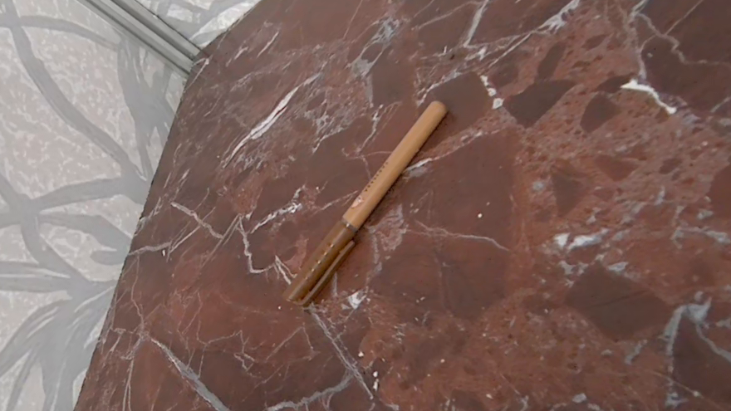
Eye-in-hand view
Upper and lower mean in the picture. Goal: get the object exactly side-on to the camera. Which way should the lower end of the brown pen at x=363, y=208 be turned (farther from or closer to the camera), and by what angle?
Turn it 2° closer to the camera.
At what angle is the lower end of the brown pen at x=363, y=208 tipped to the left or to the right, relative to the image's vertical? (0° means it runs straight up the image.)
36° to the left.
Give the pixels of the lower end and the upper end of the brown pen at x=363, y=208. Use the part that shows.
x=293, y=304 and x=440, y=102
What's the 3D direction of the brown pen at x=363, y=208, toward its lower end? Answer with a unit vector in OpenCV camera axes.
x=-0.59, y=0.80, z=0.03
